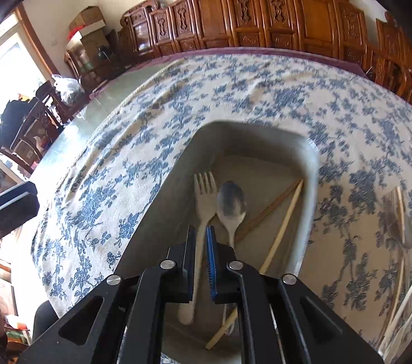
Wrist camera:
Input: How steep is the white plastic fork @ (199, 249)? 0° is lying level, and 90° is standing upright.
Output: 4°
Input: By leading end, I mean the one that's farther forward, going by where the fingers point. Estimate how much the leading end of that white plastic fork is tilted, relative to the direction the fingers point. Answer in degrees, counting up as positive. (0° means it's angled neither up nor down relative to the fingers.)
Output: 50
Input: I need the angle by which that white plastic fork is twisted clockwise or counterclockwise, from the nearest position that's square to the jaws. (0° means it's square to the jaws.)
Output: clockwise by 11°
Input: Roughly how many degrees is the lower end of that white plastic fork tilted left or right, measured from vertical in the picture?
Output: left by 9°
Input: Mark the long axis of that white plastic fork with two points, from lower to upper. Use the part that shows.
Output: (187, 325) and (210, 171)
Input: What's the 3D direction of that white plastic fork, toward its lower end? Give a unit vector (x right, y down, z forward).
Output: (-0.13, 0.88, -0.47)
